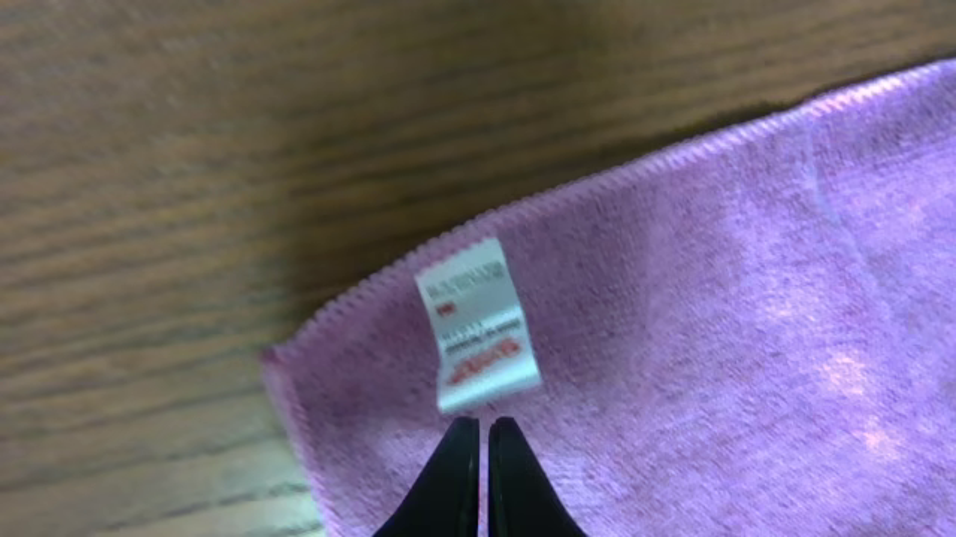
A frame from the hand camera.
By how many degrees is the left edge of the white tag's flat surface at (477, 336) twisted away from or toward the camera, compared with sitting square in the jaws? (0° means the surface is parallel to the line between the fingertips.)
toward by 4°
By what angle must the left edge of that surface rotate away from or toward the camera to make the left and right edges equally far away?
turn it away from the camera by 4°
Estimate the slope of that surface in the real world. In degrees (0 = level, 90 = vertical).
3°
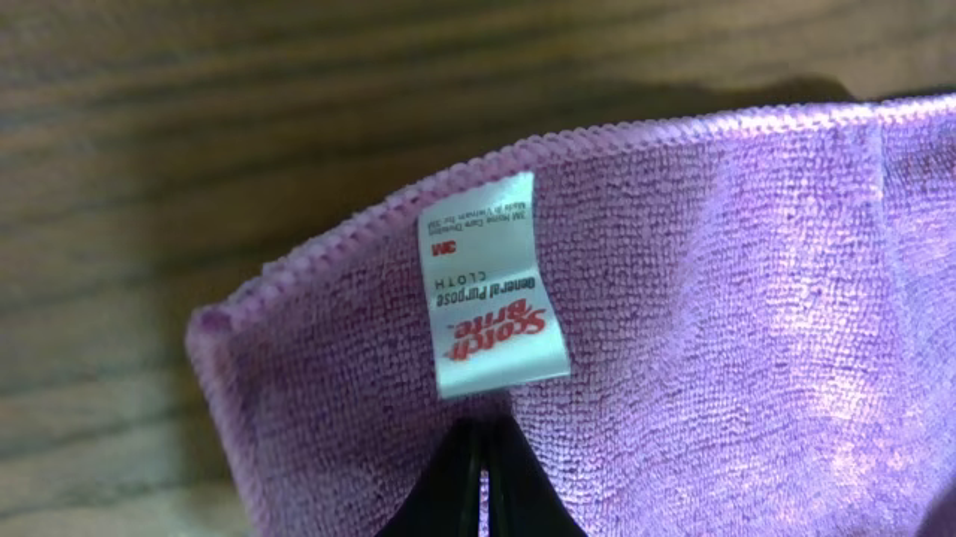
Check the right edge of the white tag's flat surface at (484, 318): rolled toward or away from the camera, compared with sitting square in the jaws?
away
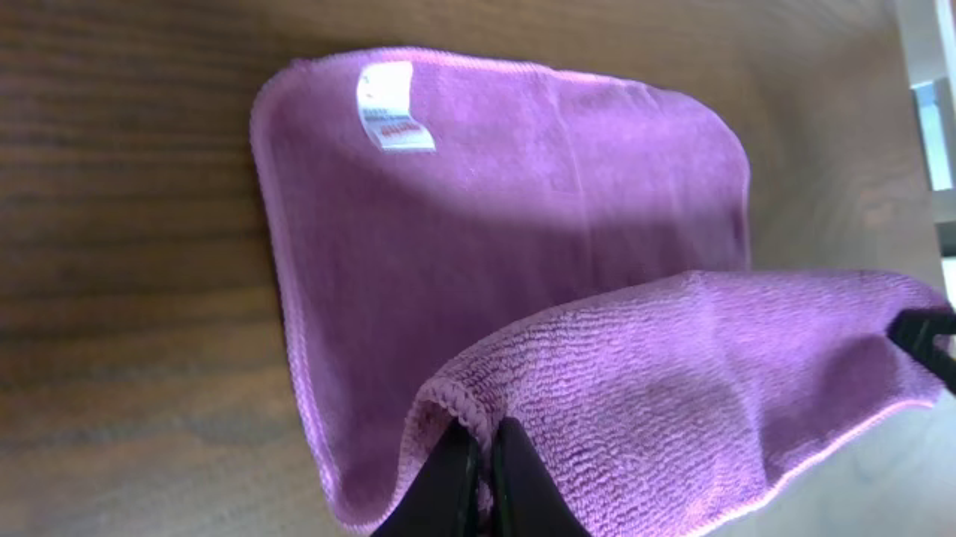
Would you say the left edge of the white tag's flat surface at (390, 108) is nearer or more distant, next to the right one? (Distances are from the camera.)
nearer
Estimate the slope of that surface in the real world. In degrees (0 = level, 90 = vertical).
3°
